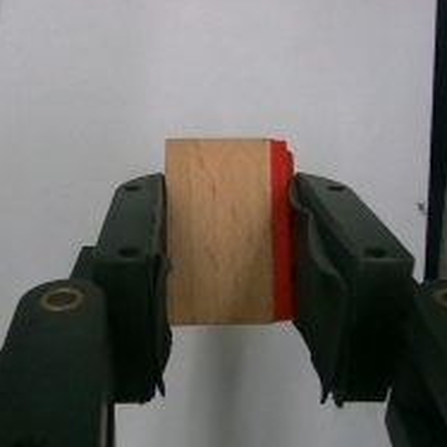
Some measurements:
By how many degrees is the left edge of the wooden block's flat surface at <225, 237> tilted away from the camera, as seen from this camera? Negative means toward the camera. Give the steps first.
Normal (right, down, forward): x=0.07, y=-0.09, z=-0.99
Result: -4

